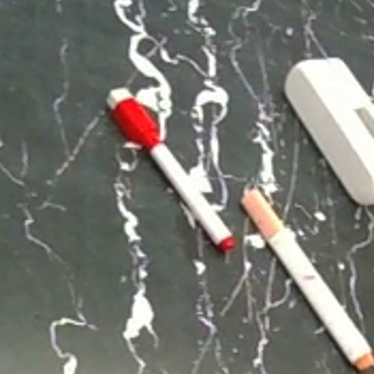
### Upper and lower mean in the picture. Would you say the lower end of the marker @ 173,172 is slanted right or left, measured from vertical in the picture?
right

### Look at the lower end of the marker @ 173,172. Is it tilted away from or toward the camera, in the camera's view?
toward

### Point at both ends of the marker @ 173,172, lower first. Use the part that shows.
230,249 and 113,91

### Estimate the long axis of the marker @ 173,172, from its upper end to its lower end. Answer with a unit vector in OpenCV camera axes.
[0.57, 0.76, -0.32]

